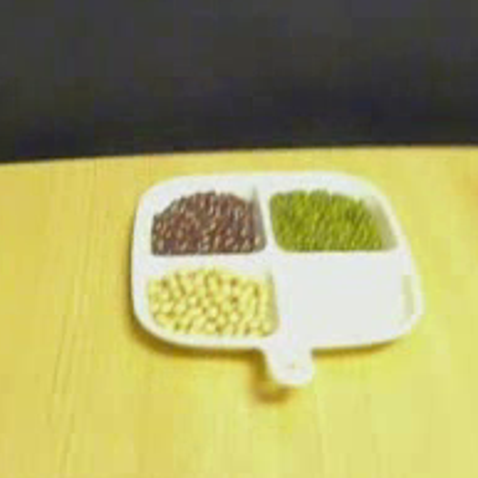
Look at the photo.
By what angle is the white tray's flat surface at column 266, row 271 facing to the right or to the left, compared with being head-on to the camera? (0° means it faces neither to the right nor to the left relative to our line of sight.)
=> right by 3°
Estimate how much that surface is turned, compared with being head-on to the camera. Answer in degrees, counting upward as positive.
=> 48
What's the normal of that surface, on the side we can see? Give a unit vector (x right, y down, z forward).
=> (0.00, -0.77, -0.64)
